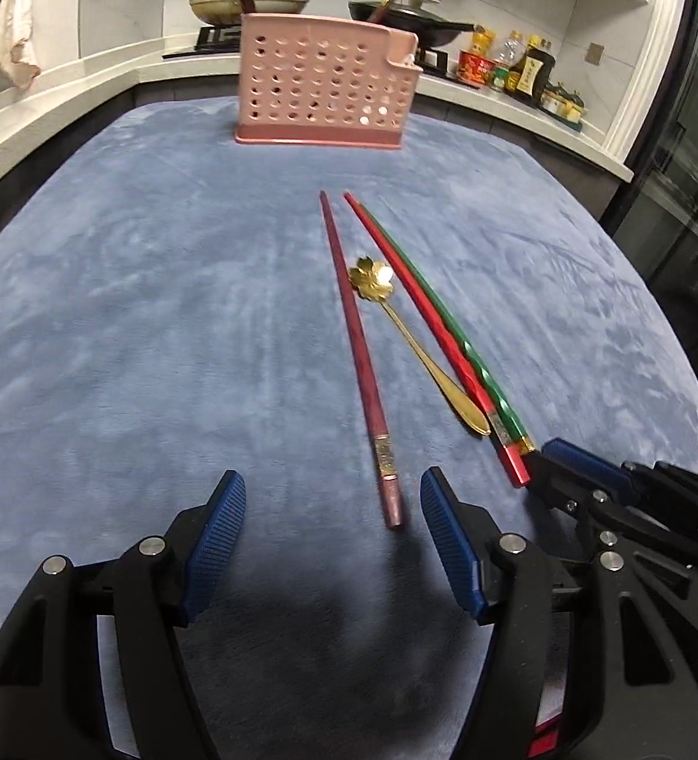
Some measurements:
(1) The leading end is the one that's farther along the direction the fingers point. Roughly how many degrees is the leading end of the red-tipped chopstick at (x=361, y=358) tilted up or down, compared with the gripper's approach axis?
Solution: Up by 43°
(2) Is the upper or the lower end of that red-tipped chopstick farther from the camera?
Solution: Upper
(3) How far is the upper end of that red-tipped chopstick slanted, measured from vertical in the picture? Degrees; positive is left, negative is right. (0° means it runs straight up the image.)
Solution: 13
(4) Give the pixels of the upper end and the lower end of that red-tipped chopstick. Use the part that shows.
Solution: (x=321, y=191) and (x=396, y=527)
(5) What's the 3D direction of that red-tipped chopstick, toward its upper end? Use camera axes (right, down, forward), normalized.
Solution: x=-0.16, y=-0.85, z=0.51
